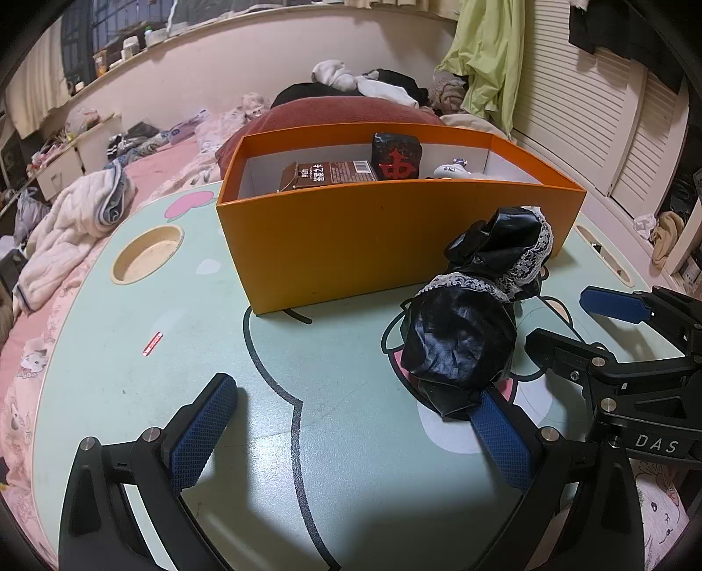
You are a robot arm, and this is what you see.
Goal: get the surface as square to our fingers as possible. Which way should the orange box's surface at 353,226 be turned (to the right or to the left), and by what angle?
turn it left by 16°
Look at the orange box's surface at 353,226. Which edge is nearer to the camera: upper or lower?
upper
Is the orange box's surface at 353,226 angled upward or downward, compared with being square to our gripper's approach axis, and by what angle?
down by 35°
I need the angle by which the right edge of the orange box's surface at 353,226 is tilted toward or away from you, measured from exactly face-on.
away by 17°
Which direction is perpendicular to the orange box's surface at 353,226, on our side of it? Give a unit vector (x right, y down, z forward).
[0.24, 0.72, -0.65]
